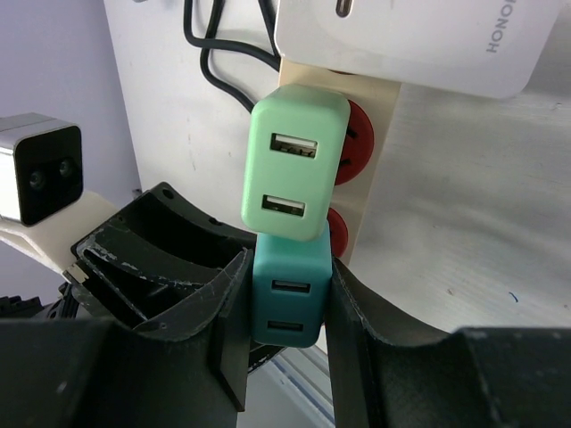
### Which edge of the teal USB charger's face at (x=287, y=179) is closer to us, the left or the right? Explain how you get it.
Normal (right, down, forward): (-0.14, 0.40, -0.91)
Result: the right edge

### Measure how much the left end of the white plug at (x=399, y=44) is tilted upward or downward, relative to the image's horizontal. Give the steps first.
Ends: left (x=275, y=33); right (x=541, y=57)
Result: upward by 5 degrees

